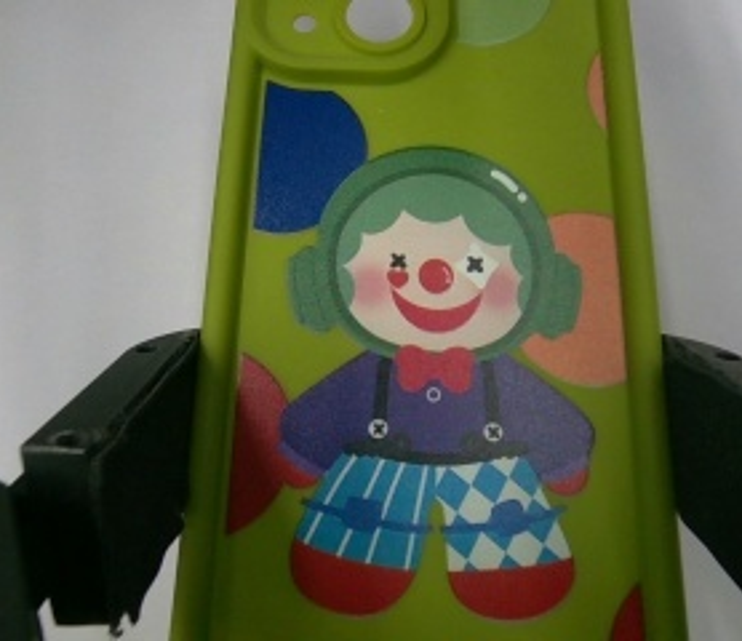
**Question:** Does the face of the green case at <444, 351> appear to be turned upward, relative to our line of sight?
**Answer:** yes

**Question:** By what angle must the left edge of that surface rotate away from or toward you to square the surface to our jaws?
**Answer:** 0°

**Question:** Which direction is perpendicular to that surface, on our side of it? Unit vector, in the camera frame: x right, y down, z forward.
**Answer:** [0.01, -0.27, -0.96]

